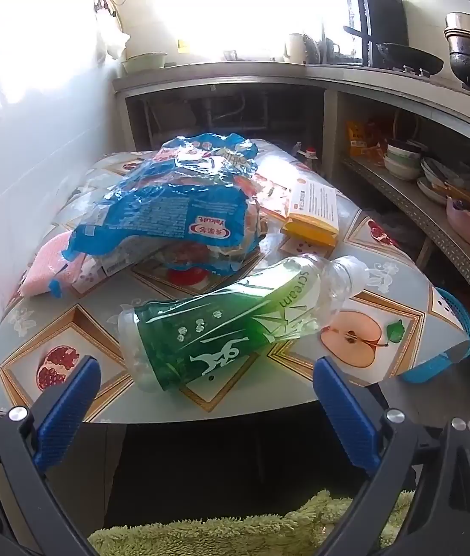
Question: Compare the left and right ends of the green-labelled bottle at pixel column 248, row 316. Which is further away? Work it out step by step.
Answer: Ends: left column 126, row 363; right column 366, row 263
Axis, right to left (right, down, forward): x=-0.89, y=0.33, z=-0.31
Result: right

